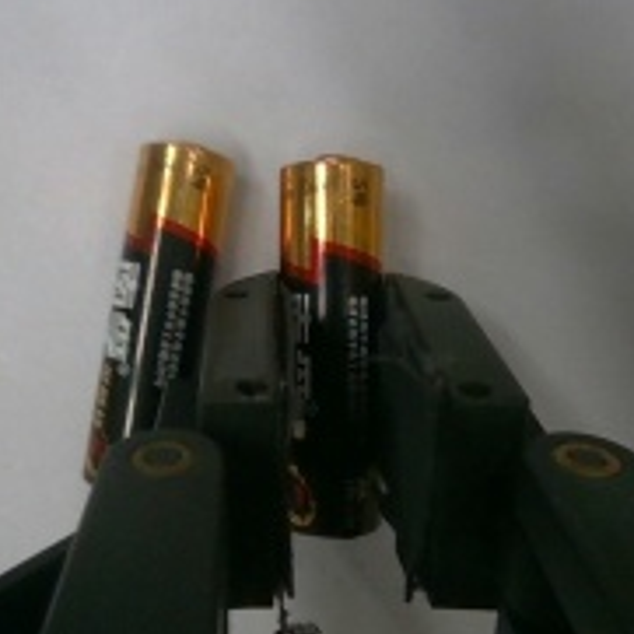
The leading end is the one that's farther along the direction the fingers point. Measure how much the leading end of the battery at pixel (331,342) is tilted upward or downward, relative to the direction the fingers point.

70° up

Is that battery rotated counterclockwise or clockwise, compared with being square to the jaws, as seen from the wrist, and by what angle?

0°

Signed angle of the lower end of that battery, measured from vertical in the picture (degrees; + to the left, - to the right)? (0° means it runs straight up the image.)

0

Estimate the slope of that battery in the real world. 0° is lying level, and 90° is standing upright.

1°

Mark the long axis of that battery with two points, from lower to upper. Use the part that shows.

(329,534) and (332,155)

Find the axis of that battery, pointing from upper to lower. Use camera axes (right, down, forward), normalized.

[-0.01, 1.00, -0.01]

